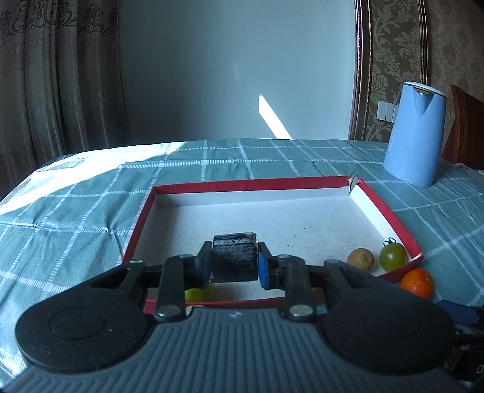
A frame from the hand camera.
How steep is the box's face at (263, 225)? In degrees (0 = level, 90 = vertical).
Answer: 2°
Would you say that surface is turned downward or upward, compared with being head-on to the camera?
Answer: up
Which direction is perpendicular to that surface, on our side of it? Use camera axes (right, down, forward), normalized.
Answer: x=0.02, y=-0.84, z=-0.55
